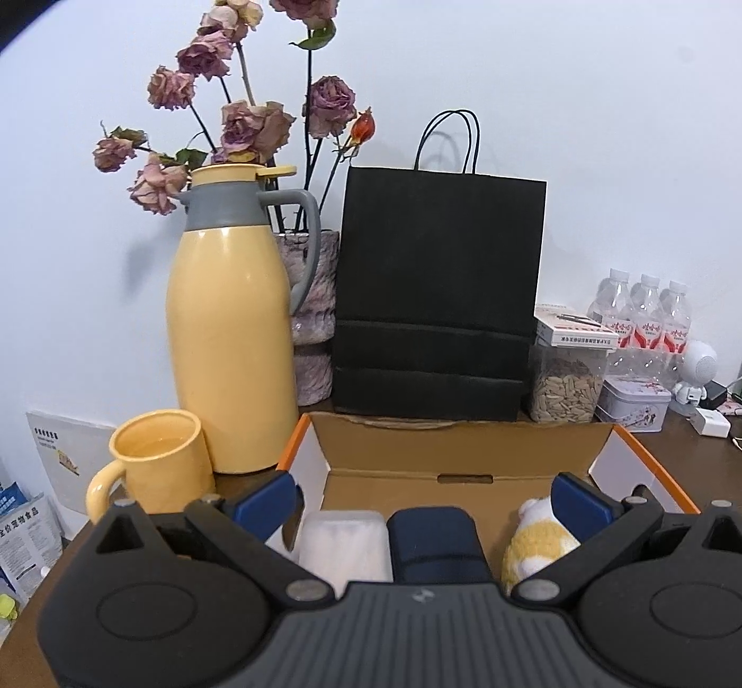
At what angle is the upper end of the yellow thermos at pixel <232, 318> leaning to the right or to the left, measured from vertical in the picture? 5 degrees to the left.
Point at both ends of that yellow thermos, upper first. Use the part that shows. <229, 163> and <254, 472>
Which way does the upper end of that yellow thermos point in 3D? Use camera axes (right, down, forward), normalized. x=-0.05, y=-0.99, z=-0.16
